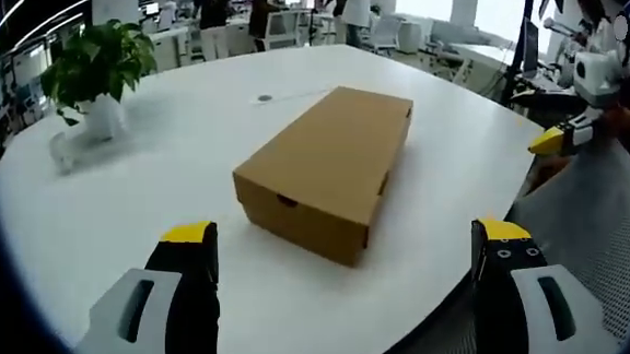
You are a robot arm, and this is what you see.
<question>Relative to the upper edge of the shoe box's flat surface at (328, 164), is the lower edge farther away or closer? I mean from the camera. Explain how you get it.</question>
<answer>Normal (right, down, forward): x=-0.03, y=-0.73, z=-0.68
Result: Closer</answer>
